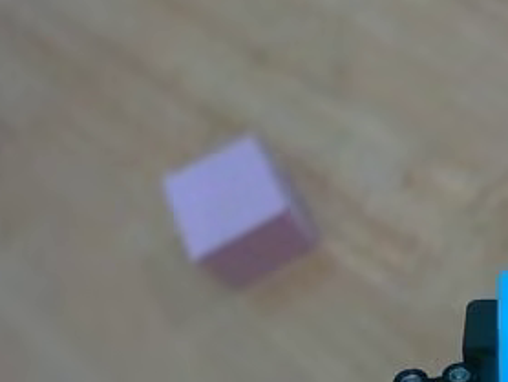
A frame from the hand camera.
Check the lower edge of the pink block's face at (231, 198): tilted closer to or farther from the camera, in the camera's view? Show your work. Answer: Normal (right, down, forward): [-0.35, -0.40, -0.85]
Result: Closer.
